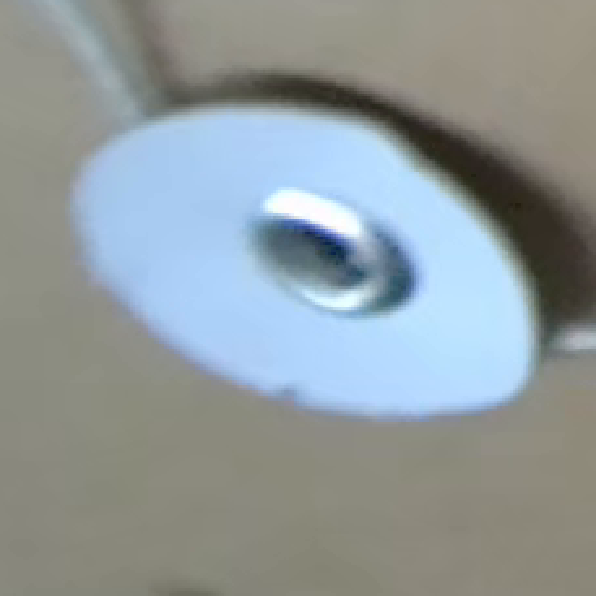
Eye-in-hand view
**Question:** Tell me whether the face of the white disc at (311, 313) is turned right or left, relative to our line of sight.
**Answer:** Left

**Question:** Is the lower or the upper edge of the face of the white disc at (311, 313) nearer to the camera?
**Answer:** The upper edge

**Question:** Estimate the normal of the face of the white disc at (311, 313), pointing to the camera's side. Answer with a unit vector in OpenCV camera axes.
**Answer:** (-0.54, 0.73, -0.41)

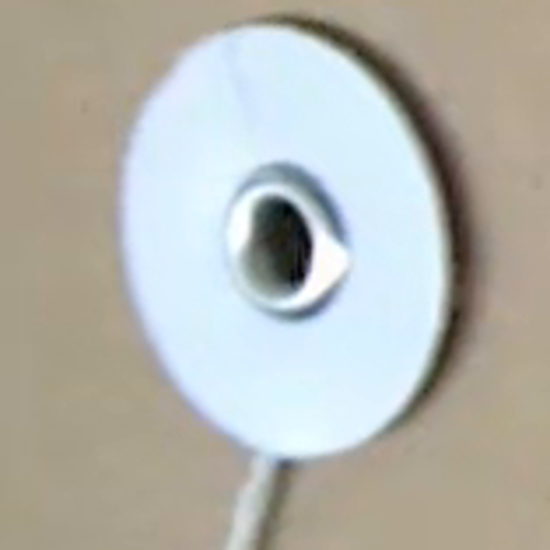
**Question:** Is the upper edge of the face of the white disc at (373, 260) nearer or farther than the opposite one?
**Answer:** Nearer

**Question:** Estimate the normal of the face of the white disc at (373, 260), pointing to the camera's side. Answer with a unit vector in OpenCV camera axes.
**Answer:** (-0.74, 0.22, -0.63)

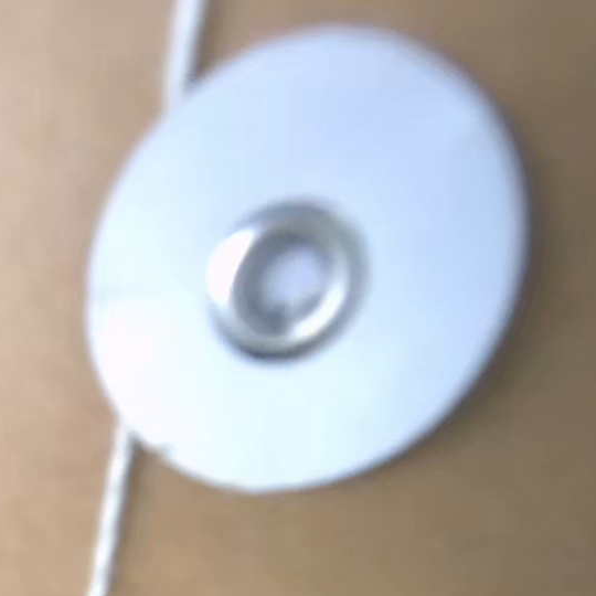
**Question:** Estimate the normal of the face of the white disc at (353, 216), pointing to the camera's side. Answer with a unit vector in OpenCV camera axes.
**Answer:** (-0.03, -0.03, -1.00)

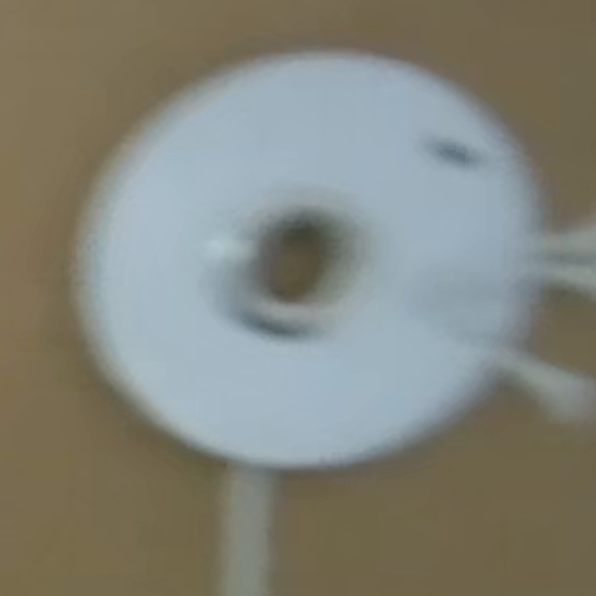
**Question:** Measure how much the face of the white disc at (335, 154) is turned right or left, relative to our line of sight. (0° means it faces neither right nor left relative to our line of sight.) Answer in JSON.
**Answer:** {"direction": "right", "degrees": 11}

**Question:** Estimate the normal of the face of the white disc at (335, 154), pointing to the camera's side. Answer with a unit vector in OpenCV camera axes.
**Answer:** (0.17, 0.04, -0.98)

